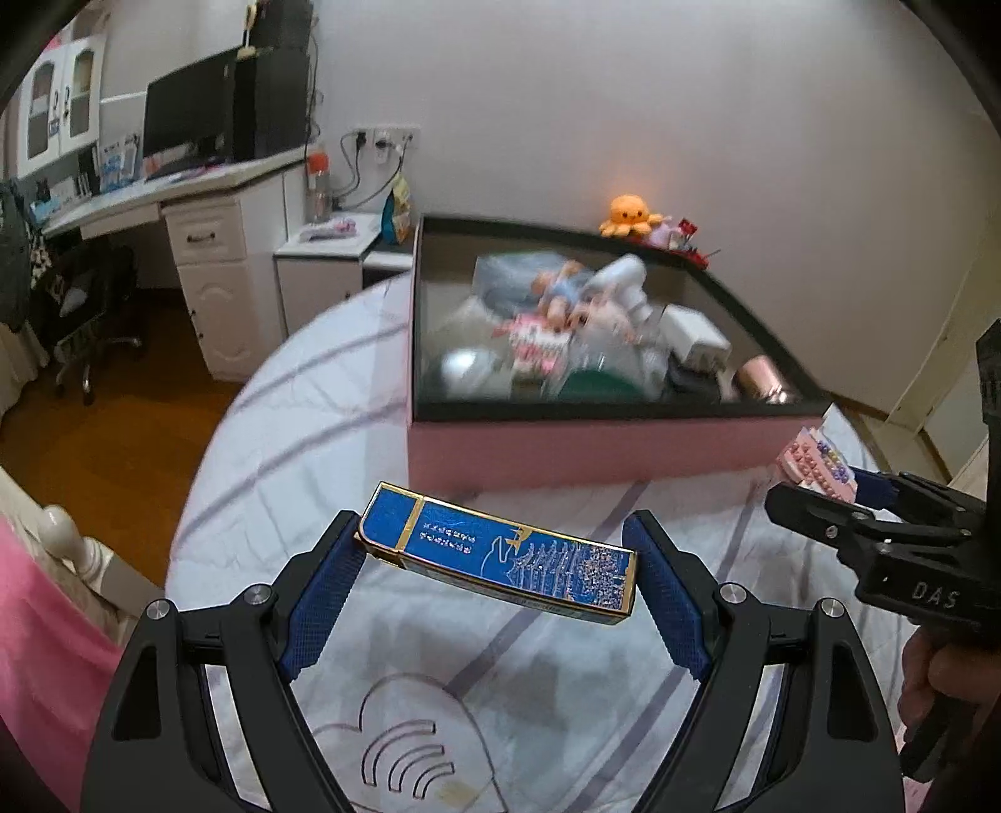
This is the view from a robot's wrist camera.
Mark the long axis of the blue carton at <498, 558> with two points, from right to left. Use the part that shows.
<637, 594> and <363, 509>
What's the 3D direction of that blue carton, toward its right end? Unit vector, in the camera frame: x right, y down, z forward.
(0.95, 0.28, -0.10)
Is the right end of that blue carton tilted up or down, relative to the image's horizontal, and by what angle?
Down by 17°
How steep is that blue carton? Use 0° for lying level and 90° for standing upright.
2°
